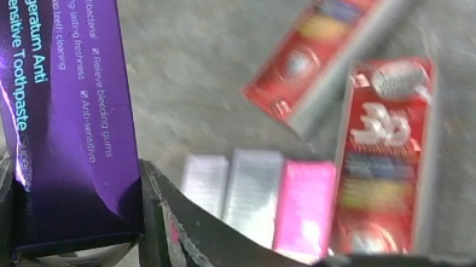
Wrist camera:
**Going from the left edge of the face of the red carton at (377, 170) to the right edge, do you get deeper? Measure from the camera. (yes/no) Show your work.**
Normal (right, down, forward): [-0.45, -0.35, -0.82]
Result: no

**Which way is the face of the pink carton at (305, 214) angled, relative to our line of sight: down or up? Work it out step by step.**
Normal (right, down, forward): [-0.47, -0.36, -0.81]
Result: up

